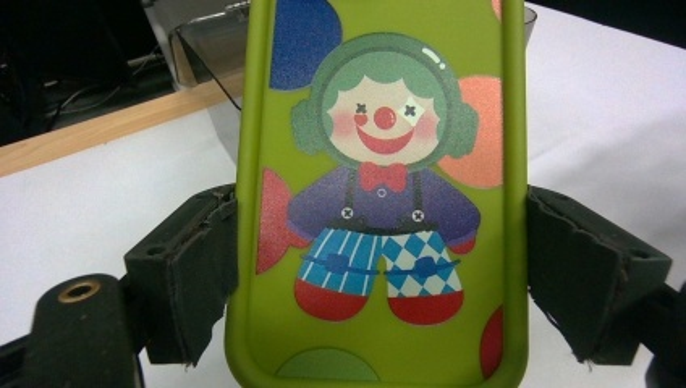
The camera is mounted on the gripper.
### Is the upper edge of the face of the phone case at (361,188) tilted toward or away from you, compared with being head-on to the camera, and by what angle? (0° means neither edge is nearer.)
4° away

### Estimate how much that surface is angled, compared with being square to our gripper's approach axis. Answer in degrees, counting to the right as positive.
-5

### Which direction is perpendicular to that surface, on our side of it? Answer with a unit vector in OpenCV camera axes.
[-0.08, -0.05, -1.00]

